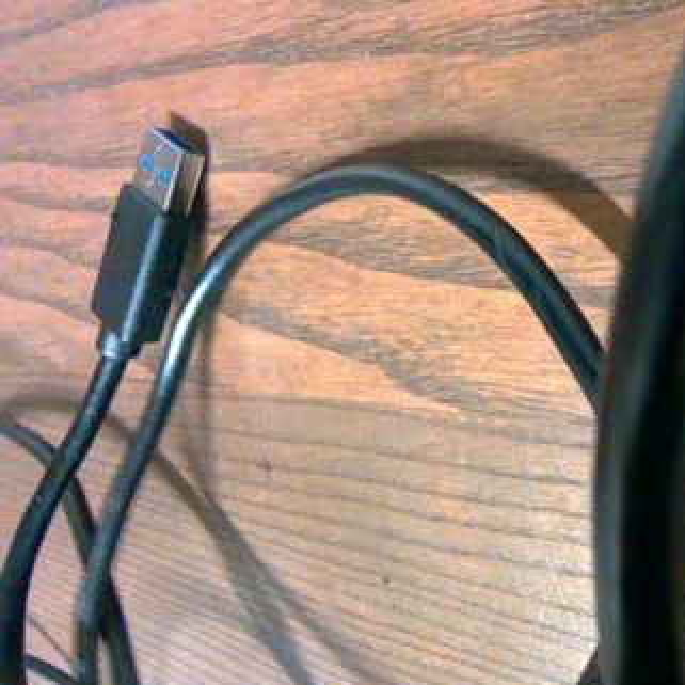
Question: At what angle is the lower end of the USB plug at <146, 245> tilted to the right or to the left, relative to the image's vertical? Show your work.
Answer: Ends: lower <119, 358>; upper <172, 132>
Result: 13 degrees left

